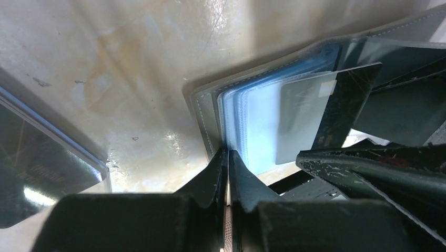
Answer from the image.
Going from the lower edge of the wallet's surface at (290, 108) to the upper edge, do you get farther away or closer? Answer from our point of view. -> Closer
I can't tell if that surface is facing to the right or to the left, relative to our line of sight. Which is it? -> To the right
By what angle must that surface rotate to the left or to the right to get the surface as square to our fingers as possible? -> Turn it 14° to the left
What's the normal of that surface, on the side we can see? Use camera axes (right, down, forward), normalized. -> [0.23, 0.69, -0.69]
